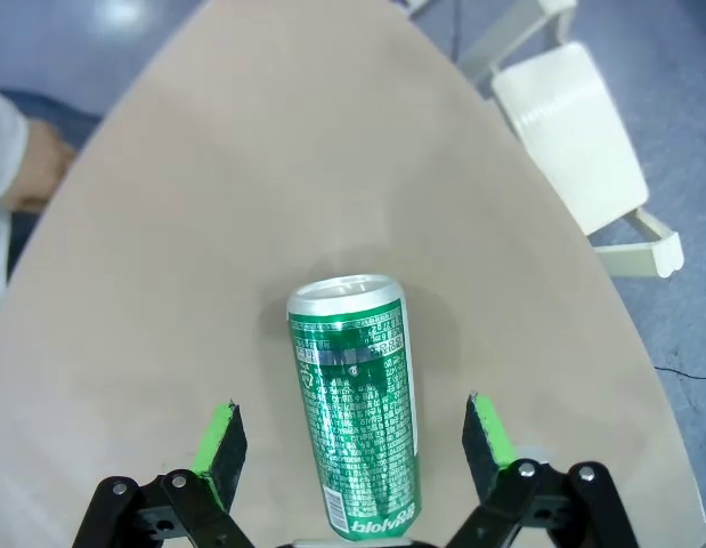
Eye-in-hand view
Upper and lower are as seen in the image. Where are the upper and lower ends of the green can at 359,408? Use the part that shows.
342,276 and 376,539
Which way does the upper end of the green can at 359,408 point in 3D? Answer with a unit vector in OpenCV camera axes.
(-0.12, -0.98, -0.16)
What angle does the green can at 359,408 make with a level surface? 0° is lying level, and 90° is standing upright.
1°.
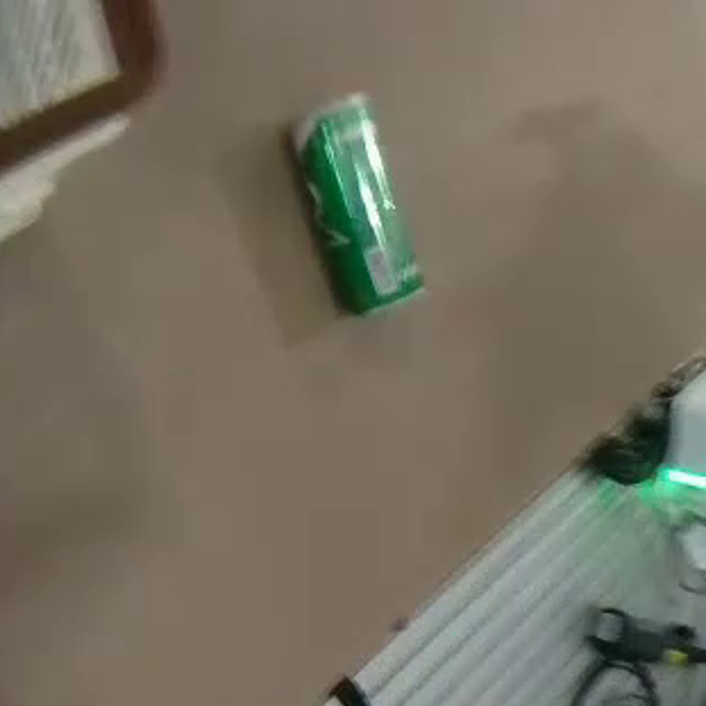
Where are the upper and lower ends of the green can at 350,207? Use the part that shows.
319,106 and 384,308
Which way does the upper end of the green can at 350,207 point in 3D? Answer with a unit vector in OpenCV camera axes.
(-0.37, -0.92, -0.16)
